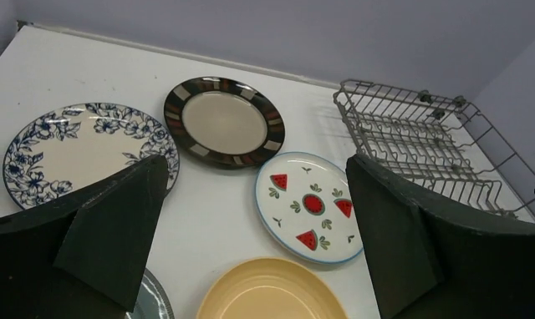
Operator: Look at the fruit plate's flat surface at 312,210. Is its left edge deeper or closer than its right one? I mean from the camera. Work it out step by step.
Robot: Normal (right, down, forward): [0.33, -0.61, -0.72]
Result: closer
